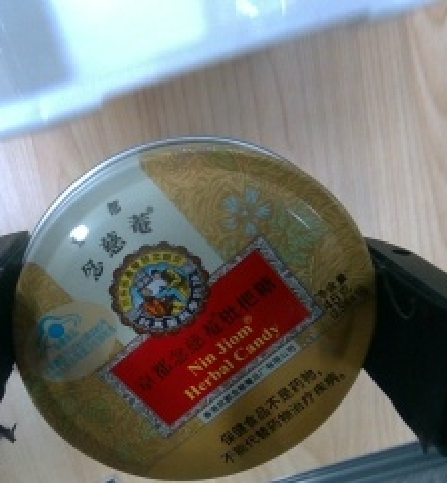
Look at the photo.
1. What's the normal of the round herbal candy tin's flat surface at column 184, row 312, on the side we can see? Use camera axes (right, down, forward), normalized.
x=0.21, y=0.22, z=-0.95
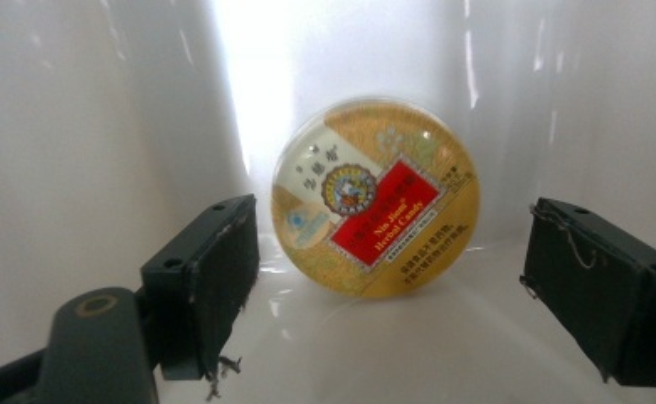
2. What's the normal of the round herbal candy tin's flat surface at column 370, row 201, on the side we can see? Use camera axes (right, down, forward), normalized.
x=-0.05, y=0.36, z=-0.93
